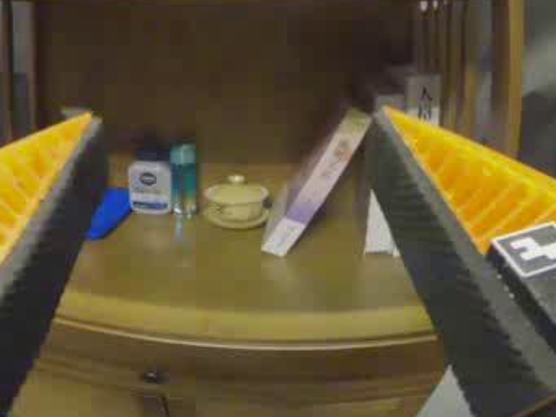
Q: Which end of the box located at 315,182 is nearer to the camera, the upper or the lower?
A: The upper end.
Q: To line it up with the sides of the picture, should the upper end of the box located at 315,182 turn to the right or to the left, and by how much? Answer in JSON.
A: {"turn": "left", "degrees": 34}
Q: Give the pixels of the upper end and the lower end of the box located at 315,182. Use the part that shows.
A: 360,110 and 265,252
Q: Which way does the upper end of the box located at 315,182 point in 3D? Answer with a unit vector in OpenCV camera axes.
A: (0.43, -0.79, -0.44)
